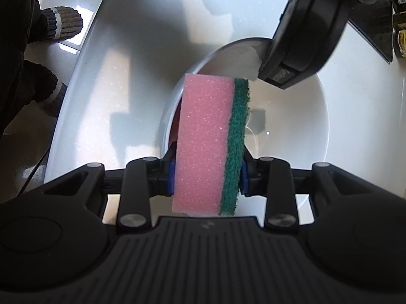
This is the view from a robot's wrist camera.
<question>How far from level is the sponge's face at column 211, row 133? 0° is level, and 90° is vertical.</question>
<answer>29°</answer>
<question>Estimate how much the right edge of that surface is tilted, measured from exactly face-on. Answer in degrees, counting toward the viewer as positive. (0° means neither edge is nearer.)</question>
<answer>0</answer>
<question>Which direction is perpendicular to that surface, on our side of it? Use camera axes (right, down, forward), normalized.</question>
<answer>x=-0.04, y=0.08, z=-1.00</answer>
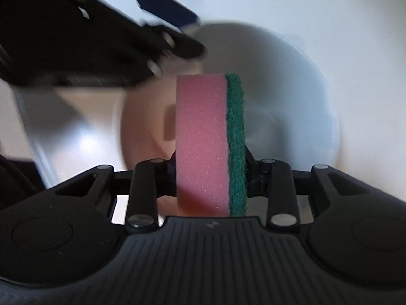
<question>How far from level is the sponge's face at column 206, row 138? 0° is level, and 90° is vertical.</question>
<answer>9°</answer>
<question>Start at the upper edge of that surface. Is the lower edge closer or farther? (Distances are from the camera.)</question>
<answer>closer</answer>
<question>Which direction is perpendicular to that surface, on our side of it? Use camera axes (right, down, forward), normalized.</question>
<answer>x=-0.01, y=-0.17, z=-0.98</answer>
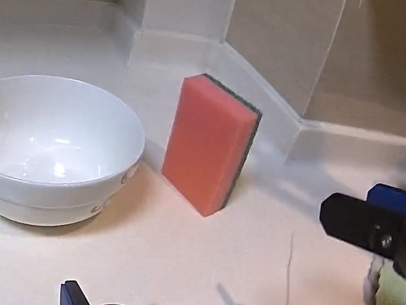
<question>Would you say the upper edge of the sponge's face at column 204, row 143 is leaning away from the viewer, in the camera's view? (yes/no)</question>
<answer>no</answer>
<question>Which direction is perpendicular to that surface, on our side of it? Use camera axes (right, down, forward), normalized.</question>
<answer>x=-0.64, y=0.24, z=-0.73</answer>
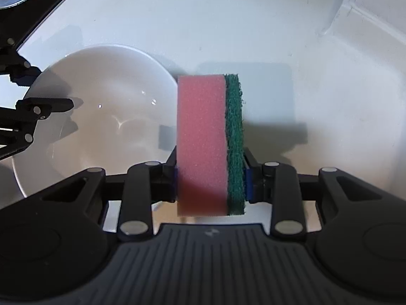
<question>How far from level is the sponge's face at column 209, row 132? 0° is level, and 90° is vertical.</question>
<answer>8°</answer>
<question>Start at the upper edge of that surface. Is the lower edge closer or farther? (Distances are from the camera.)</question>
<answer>closer</answer>
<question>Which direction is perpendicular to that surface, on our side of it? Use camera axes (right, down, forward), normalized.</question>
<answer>x=-0.08, y=-0.09, z=-0.99</answer>
